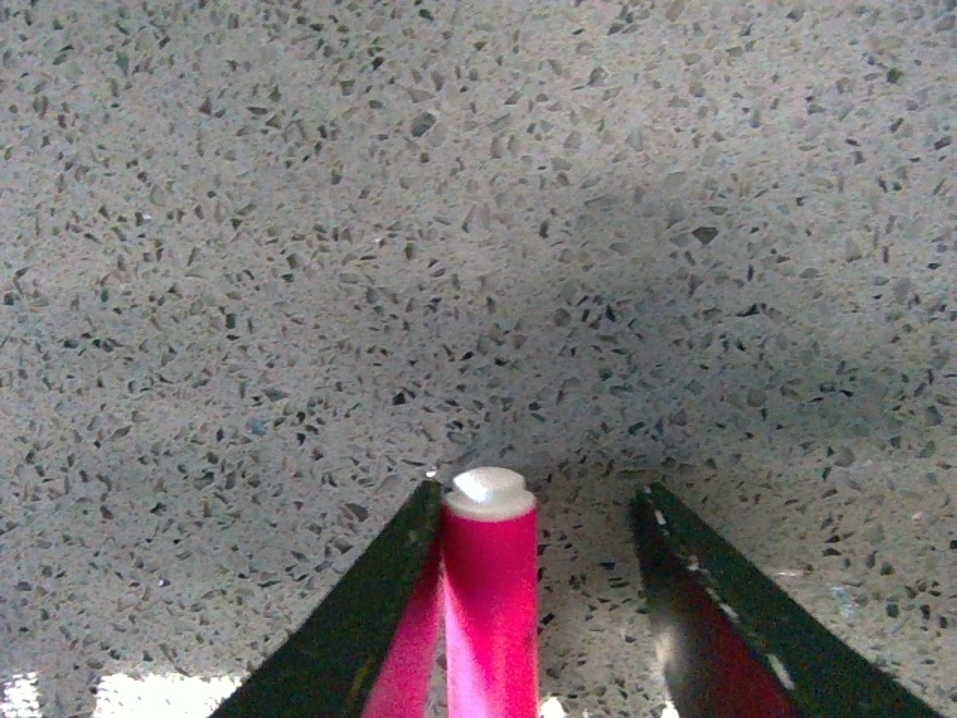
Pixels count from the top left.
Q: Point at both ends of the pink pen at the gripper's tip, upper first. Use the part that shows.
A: <491, 468> and <486, 717>
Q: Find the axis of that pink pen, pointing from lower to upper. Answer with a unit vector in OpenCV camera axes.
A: x=0.01, y=-0.99, z=-0.12
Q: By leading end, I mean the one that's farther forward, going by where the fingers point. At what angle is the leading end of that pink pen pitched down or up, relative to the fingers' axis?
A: Up by 68 degrees
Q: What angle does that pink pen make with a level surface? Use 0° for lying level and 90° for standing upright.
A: 3 degrees
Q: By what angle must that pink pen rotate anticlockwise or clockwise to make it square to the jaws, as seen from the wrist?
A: 0 degrees
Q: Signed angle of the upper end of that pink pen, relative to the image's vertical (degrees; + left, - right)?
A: -1
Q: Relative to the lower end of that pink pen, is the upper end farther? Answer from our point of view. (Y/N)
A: N
